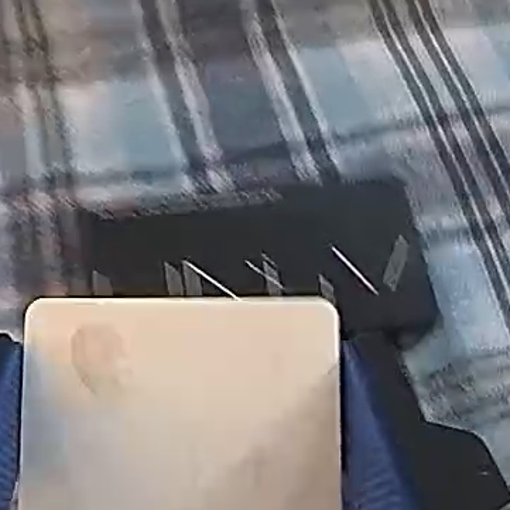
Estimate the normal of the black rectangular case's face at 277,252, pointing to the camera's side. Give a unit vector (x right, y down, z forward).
[0.09, -0.42, -0.90]

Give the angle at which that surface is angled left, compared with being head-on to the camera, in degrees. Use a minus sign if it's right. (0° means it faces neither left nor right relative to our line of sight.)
-7

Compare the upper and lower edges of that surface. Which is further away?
upper

